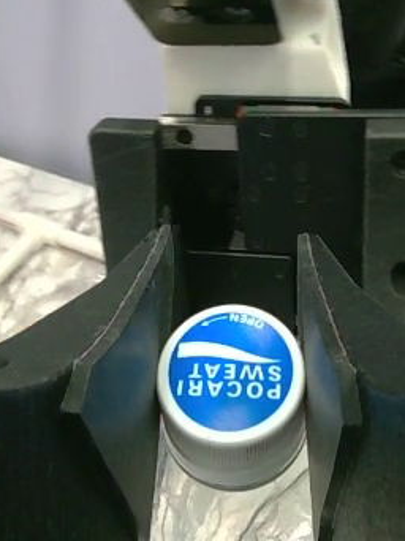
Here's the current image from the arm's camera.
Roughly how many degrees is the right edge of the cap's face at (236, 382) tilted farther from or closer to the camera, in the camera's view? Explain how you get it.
Normal (right, down, forward): x=-0.07, y=-0.51, z=-0.86
Result: Closer by 2°
